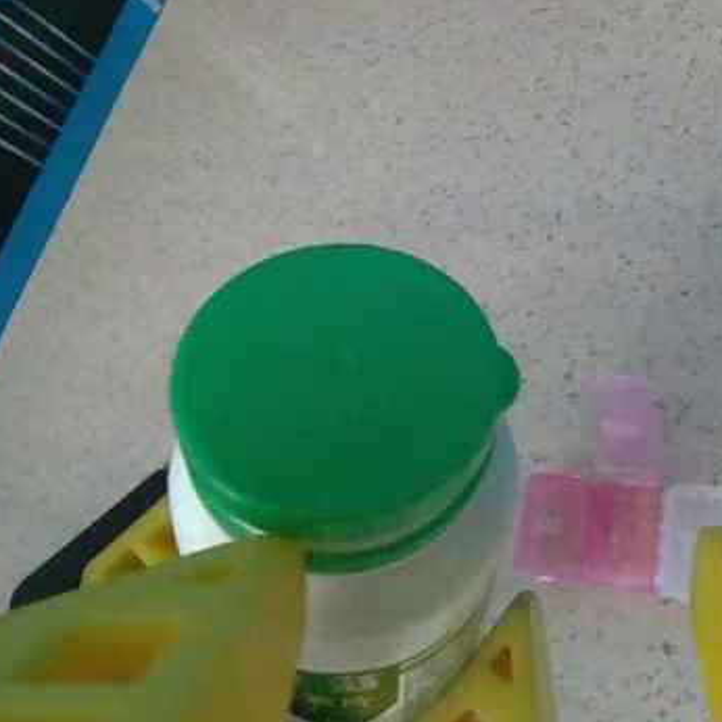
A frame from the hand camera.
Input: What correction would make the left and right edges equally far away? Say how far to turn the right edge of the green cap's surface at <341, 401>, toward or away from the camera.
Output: turn it away from the camera by 5°
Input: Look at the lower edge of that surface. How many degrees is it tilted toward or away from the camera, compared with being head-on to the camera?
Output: toward by 26°
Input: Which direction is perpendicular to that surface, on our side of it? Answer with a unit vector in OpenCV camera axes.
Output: (-0.06, -0.48, -0.88)
